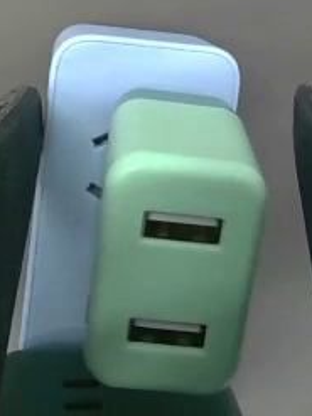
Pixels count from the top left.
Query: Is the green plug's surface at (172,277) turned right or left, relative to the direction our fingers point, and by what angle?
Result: Right by 5 degrees
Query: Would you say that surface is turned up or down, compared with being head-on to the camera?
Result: Down
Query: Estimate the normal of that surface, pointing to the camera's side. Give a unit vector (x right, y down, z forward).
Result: x=0.04, y=0.43, z=-0.90
